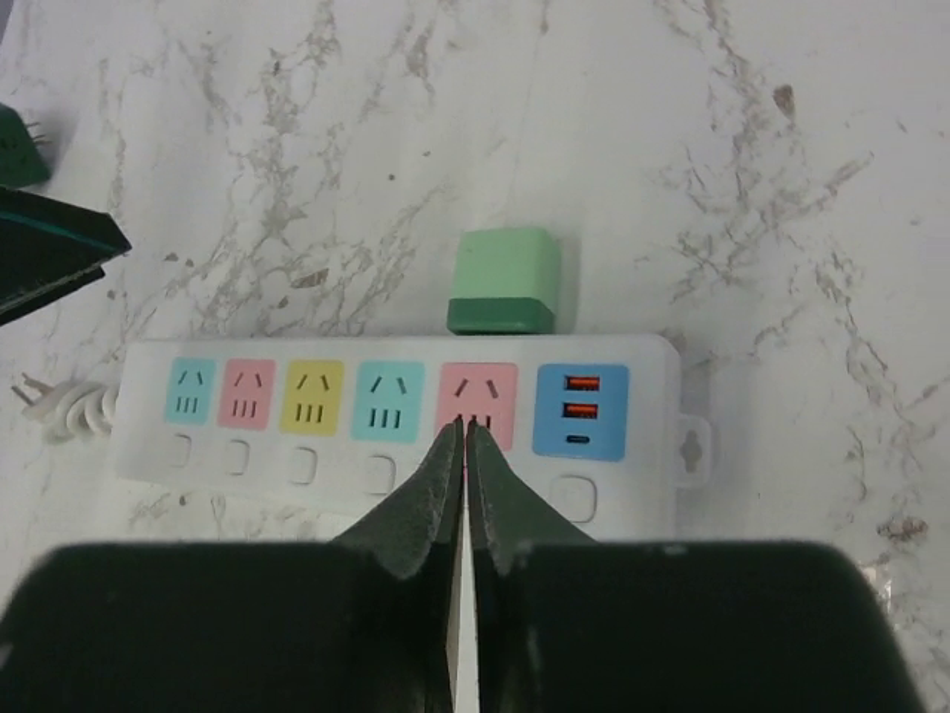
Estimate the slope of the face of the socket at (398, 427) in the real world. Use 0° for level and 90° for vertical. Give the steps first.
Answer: Normal (right, down, forward): [-0.43, -0.20, -0.88]
Up: [-0.44, -0.20, -0.88]
Result: 0°
